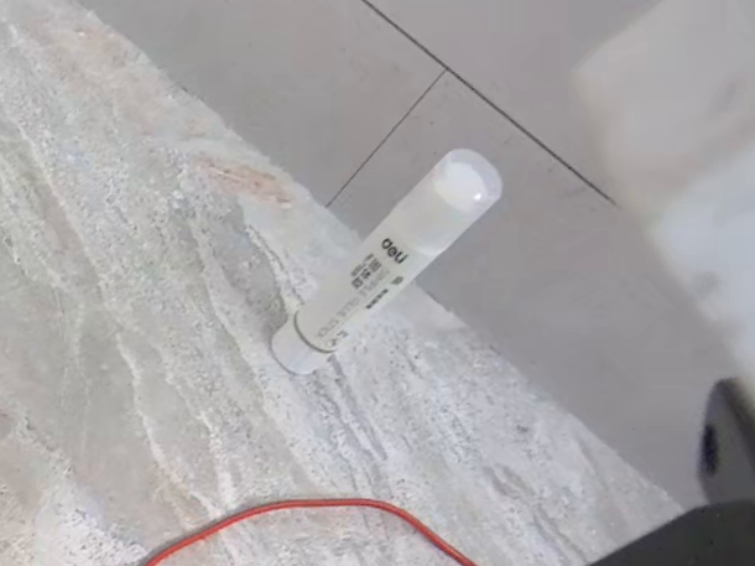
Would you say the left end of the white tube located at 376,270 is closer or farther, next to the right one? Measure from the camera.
Farther
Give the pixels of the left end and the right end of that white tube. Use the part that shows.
280,362 and 489,162
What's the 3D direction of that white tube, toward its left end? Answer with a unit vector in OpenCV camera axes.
(-0.63, 0.61, 0.48)
